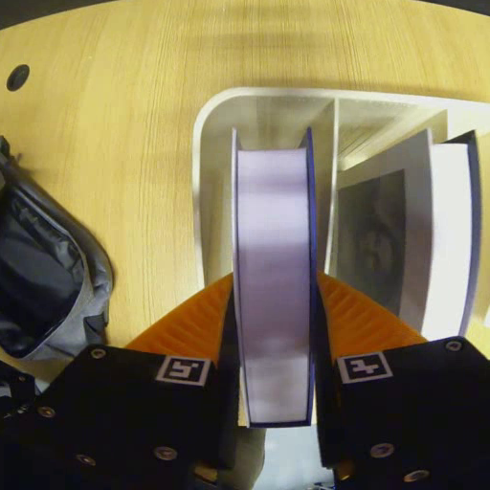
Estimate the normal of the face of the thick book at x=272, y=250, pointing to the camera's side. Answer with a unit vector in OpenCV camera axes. x=-0.03, y=0.07, z=-1.00
